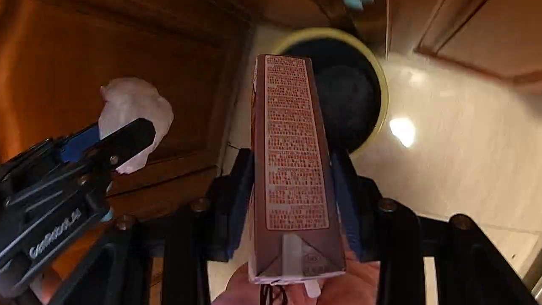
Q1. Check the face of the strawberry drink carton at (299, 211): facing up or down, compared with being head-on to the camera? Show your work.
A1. Normal (right, down, forward): [0.11, -0.56, -0.82]
Result: Up.

